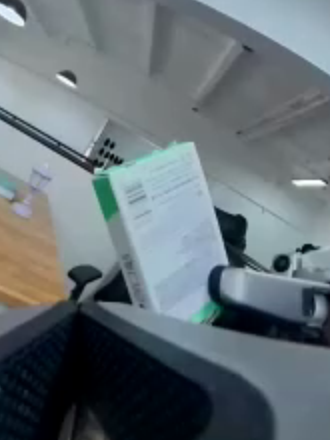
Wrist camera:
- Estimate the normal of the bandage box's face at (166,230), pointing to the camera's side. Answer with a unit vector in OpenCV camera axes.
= (0.67, 0.00, -0.74)
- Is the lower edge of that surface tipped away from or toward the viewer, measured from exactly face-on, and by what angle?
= 2° away from the viewer
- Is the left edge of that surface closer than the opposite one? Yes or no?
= Yes
